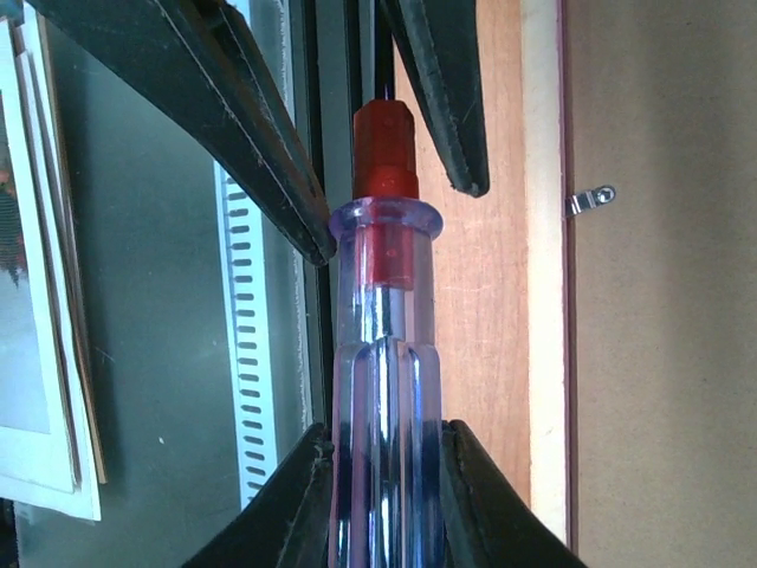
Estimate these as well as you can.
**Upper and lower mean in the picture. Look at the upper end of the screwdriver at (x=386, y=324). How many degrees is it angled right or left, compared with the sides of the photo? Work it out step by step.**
Ends: upper (x=384, y=99); lower (x=387, y=567)
Result: 0 degrees

